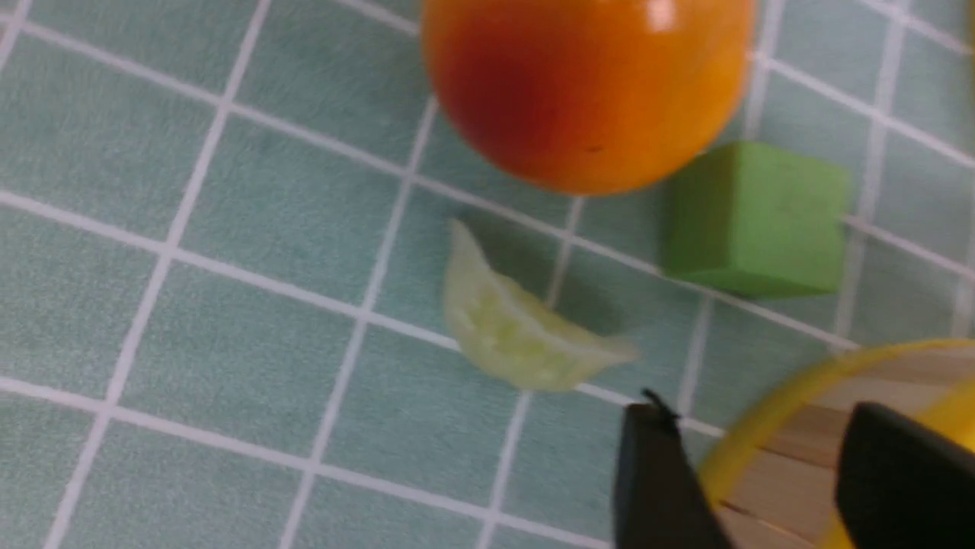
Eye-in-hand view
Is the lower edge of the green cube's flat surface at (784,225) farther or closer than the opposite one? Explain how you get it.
Normal (right, down, forward): x=0.30, y=-0.17, z=-0.94
Result: Closer
